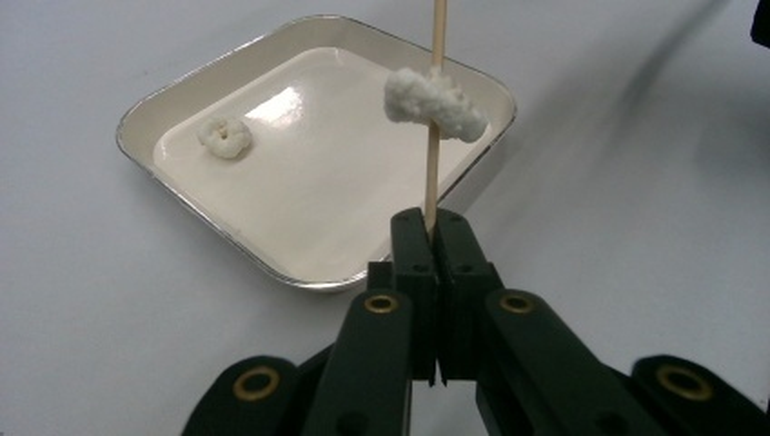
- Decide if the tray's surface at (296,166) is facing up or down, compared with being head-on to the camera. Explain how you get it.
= Normal (right, down, forward): (0.02, -0.60, -0.80)
Result: Up.
